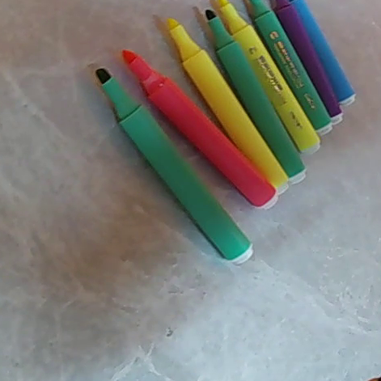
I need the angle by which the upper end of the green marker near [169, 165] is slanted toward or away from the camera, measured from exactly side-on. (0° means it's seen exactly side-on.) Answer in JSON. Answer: {"direction": "toward", "degrees": 15}
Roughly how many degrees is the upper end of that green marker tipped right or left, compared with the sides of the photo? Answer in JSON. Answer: {"direction": "left", "degrees": 37}
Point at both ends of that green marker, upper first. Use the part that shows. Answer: [98, 68] and [244, 261]
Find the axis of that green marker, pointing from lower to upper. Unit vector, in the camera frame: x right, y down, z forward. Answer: (-0.58, -0.75, -0.30)
